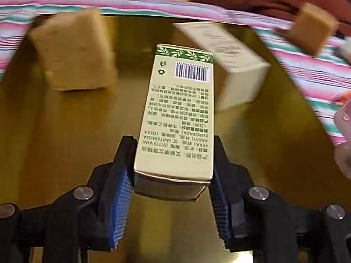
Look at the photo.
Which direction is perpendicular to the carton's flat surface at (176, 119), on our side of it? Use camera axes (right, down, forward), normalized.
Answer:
(0.08, -0.48, -0.87)
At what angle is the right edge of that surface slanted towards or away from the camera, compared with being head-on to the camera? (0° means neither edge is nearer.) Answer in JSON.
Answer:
{"direction": "away", "degrees": 6}
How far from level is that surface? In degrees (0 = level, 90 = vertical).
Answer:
11°
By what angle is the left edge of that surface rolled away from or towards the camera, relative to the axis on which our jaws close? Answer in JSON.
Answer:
{"direction": "towards", "degrees": 3}
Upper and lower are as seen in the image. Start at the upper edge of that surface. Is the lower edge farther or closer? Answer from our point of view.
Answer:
closer
